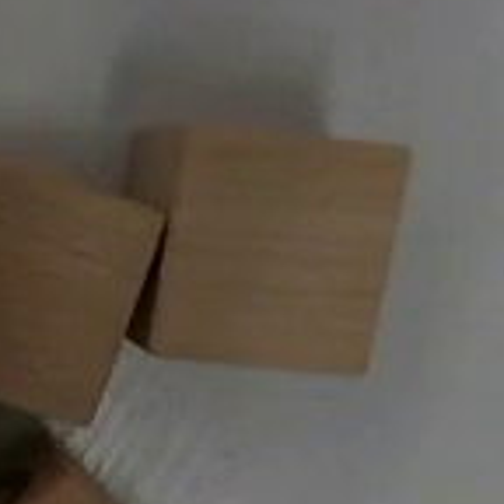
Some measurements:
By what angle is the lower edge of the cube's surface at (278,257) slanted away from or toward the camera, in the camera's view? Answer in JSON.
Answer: {"direction": "away", "degrees": 6}
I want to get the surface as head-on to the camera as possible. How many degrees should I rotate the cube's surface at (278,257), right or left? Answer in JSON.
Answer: {"turn": "left", "degrees": 17}
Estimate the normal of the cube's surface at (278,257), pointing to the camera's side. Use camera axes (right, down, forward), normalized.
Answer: [0.28, 0.09, -0.96]
